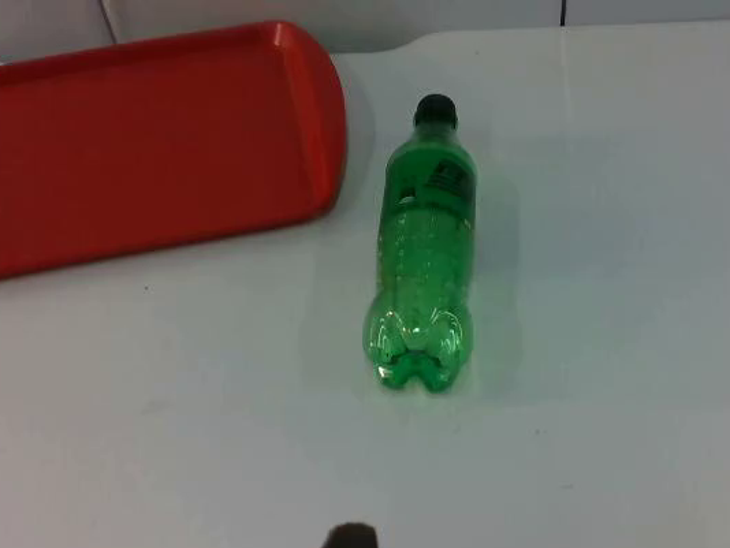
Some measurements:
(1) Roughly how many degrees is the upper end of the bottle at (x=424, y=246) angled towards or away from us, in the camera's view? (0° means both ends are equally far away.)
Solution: 43° away from us
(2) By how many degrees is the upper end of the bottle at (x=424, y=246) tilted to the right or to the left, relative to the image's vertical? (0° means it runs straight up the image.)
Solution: 5° to the right
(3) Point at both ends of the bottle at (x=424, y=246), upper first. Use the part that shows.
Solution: (x=436, y=95) and (x=412, y=389)
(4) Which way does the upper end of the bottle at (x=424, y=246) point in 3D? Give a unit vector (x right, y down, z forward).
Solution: [0.10, -0.77, 0.63]
